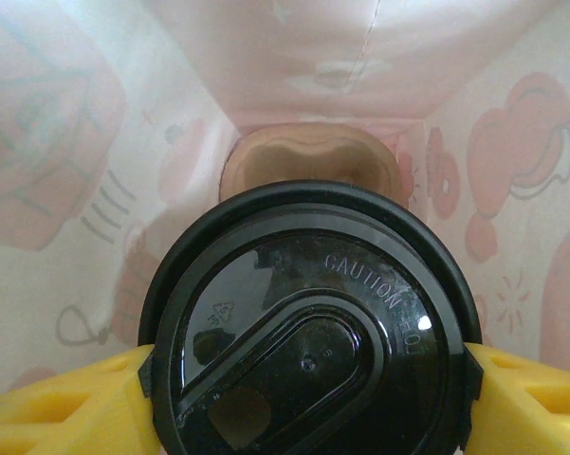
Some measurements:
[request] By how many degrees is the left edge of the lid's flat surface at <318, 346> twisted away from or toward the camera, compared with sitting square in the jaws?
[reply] 0 deg
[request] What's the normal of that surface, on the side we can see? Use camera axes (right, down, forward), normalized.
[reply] (-0.06, -0.06, -1.00)
